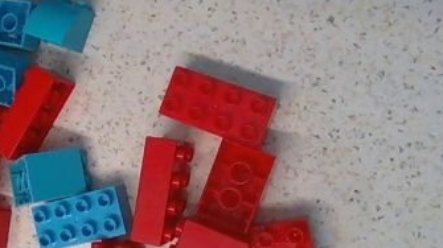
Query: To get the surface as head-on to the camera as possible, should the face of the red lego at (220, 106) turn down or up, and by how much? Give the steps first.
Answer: Normal (right, down, forward): x=-0.17, y=-0.09, z=-0.98
Result: turn it down by 7 degrees
